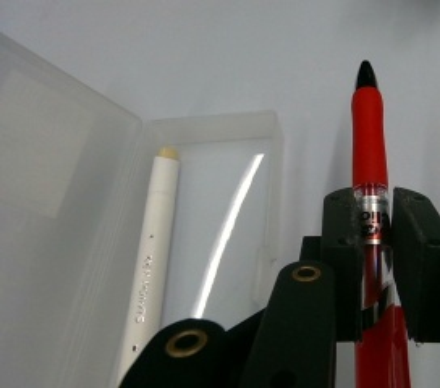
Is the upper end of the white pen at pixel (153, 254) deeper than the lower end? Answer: Yes
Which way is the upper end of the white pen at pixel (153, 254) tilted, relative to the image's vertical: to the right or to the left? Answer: To the right
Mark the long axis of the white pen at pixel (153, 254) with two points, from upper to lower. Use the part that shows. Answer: (168, 148) and (136, 374)
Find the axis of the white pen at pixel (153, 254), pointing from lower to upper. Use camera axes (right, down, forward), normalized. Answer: x=0.05, y=-0.87, z=0.49
